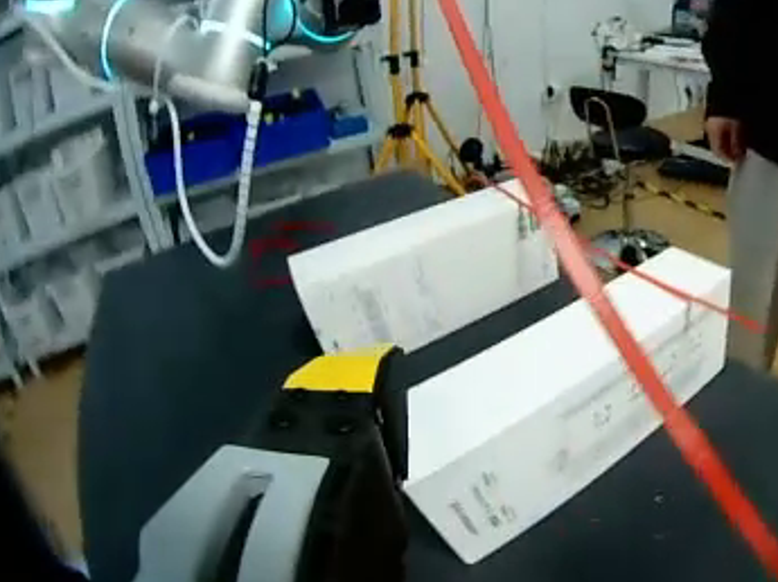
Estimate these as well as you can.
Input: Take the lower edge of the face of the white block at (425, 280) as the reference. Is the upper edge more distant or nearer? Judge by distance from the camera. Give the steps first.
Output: Normal (right, down, forward): (0.33, 0.44, -0.83)
Result: nearer
